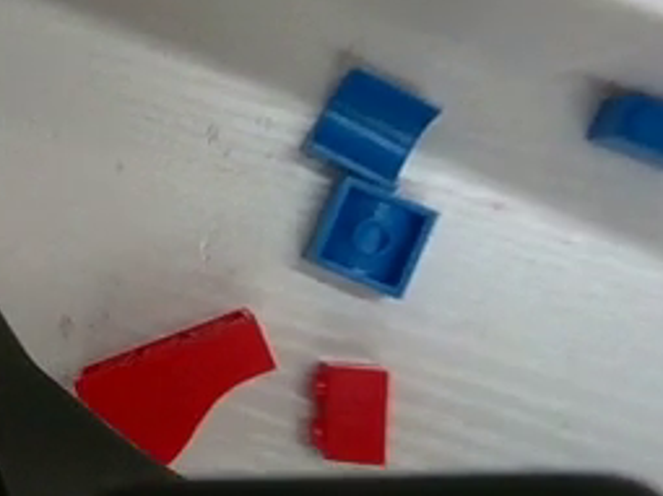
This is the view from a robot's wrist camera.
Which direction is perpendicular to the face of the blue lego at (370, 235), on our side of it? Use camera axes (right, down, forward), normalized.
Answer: x=0.12, y=0.02, z=-0.99
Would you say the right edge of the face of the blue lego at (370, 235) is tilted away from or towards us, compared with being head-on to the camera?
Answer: Away.
